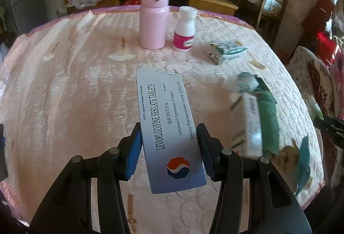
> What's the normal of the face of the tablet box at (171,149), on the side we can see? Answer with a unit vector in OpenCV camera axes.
x=0.05, y=-0.32, z=-0.95
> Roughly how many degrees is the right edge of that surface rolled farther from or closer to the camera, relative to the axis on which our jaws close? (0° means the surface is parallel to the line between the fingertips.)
1 degree farther
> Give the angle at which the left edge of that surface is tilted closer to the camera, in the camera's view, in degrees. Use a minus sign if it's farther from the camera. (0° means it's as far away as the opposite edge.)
3
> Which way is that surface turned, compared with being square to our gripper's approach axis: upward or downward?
up
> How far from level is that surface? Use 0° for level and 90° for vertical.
8 degrees
